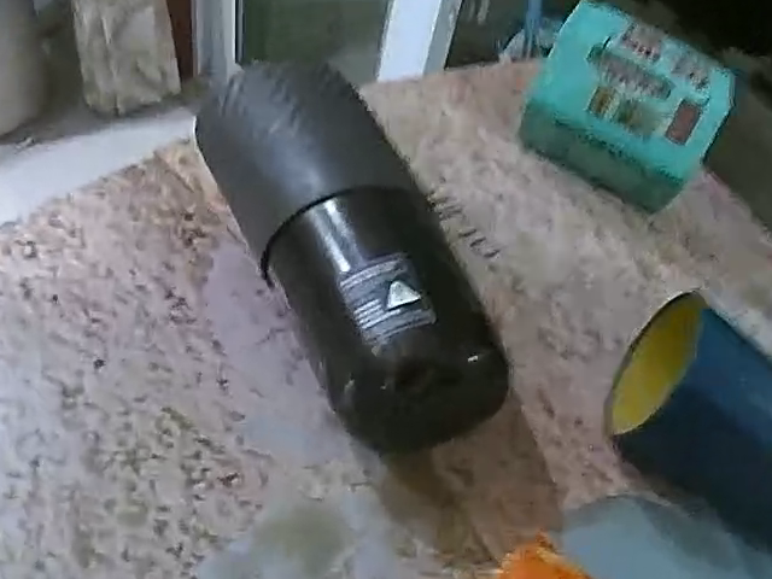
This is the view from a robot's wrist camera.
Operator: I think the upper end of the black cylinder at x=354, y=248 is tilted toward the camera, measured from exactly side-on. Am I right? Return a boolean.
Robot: false
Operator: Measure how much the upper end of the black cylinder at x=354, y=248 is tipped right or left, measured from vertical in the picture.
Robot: 28 deg left
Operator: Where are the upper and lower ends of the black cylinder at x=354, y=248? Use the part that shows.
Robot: x=245, y=66 and x=448, y=442
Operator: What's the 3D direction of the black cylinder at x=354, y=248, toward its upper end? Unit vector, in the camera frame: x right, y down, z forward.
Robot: (-0.38, -0.80, 0.46)
